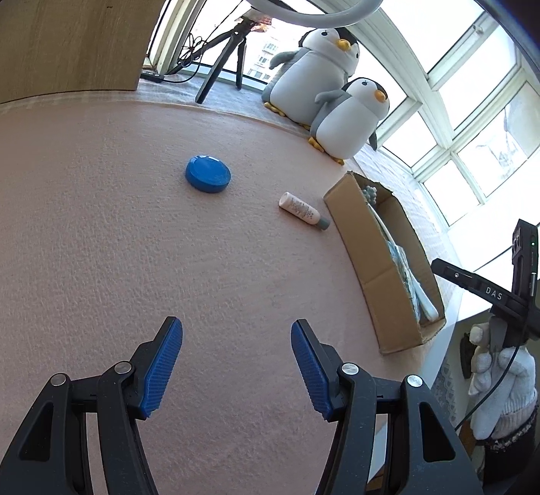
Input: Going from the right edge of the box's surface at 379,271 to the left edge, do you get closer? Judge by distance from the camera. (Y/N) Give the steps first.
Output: Normal (right, down, forward): x=-0.84, y=0.01, z=-0.55
Result: N
